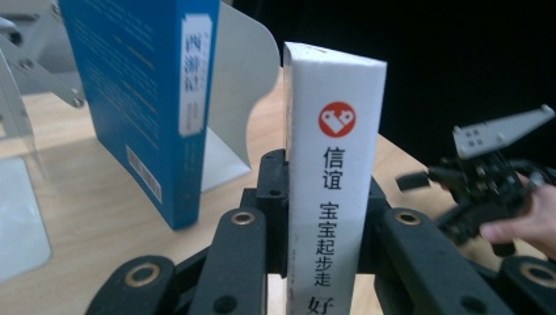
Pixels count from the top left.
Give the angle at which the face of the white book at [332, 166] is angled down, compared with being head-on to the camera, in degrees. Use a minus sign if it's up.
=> 23
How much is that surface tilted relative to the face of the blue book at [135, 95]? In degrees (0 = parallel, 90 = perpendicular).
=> 40°
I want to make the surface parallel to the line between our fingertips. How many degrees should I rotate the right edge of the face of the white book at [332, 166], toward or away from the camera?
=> turn it away from the camera by 1°
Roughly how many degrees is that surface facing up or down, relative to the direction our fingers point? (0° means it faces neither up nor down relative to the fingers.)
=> down by 3°
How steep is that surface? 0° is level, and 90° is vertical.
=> 71°
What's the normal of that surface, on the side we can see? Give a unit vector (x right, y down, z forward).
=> [-0.02, 0.36, -0.93]
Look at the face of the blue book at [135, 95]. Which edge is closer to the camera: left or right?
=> right
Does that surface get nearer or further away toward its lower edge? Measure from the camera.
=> further away
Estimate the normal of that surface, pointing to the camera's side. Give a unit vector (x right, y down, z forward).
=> [-0.65, 0.38, -0.66]
